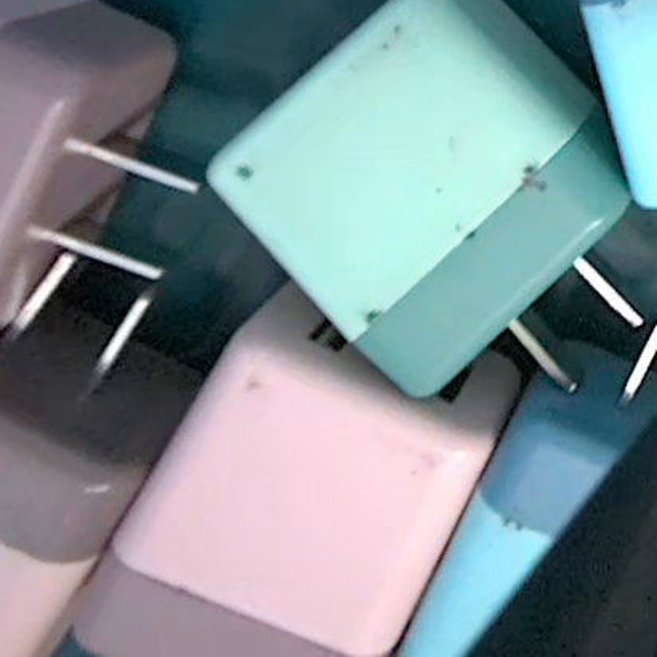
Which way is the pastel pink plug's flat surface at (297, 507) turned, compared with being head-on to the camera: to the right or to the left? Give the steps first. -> Normal (right, down, forward): (-0.33, 0.45, -0.83)
Result: left
